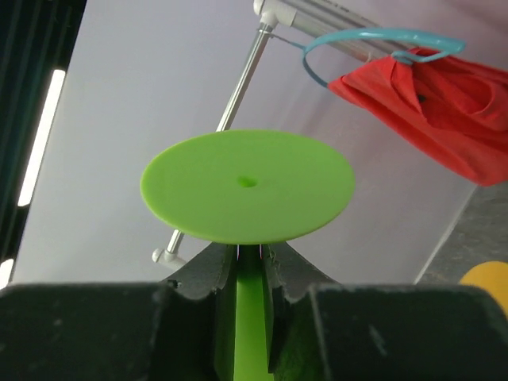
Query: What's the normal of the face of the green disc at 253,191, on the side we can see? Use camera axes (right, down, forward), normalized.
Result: (0.00, -0.79, -0.61)
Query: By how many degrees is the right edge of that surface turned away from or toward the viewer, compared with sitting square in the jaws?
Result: 0°.
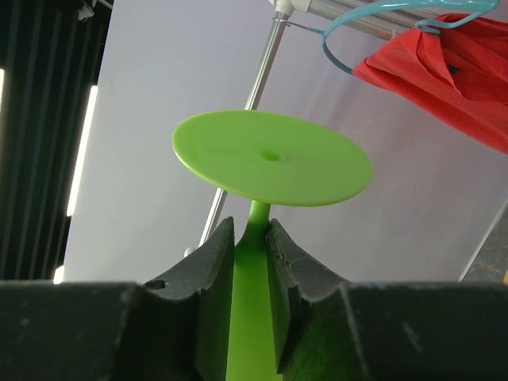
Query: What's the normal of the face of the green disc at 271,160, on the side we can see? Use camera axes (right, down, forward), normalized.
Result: (0.13, -0.76, -0.63)
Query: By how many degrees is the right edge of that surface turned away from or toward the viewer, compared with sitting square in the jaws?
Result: Away from the viewer by 7°.
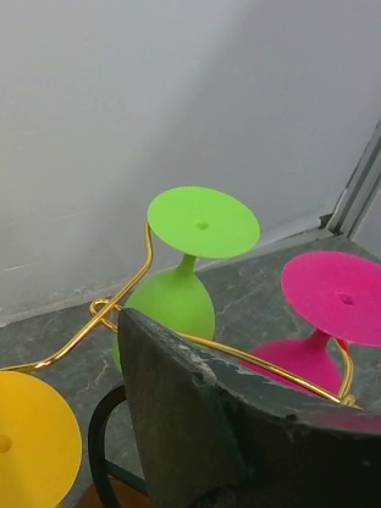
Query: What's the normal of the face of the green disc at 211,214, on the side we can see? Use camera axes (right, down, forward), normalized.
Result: (0.17, -0.65, -0.74)
